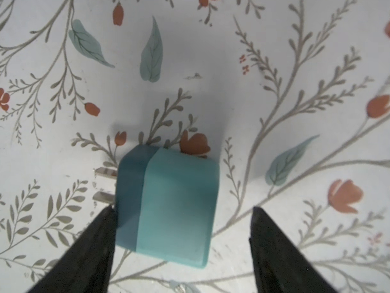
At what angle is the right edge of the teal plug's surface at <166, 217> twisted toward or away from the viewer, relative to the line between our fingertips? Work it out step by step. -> Normal (right, down, forward): [-0.07, 0.31, -0.95]
Line between the fingertips: [1.00, -0.01, 0.06]
Result: 7 degrees toward
